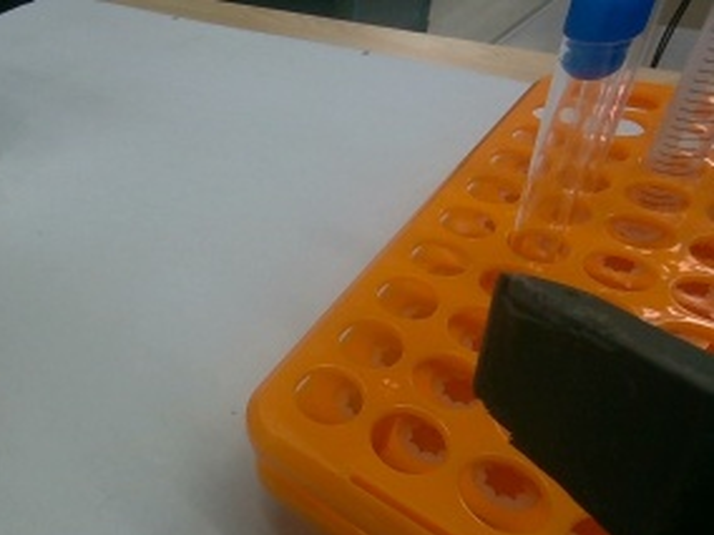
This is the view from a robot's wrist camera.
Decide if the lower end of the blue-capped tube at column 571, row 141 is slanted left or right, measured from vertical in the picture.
left
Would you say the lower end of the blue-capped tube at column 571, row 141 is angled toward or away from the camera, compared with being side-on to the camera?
away
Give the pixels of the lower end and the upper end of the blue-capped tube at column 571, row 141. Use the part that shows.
column 531, row 260 and column 621, row 0
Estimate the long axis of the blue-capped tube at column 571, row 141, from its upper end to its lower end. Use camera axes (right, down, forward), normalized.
[0.06, 0.57, 0.82]
